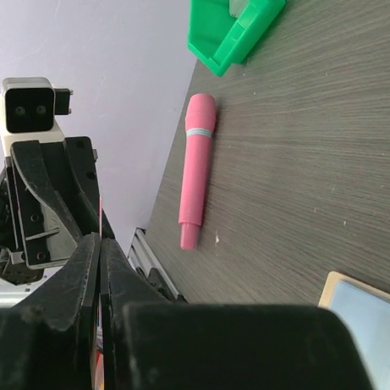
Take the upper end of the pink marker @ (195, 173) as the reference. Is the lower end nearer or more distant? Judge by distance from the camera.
Nearer.
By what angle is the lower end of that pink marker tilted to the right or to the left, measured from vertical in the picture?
Left by 6°.
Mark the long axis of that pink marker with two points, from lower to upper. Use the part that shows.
(187, 249) and (203, 93)
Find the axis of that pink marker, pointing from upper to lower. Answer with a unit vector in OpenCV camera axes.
[-0.09, 0.97, -0.25]
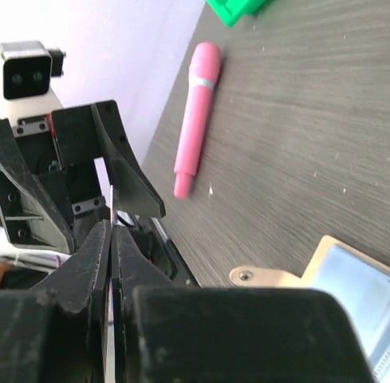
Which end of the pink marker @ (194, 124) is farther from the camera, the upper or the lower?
Upper.
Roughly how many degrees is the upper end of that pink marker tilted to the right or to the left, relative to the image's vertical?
Right by 11°.
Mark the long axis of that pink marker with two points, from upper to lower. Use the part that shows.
(209, 42) and (179, 198)
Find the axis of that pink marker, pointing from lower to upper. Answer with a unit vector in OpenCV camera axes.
[0.18, -0.98, 0.12]
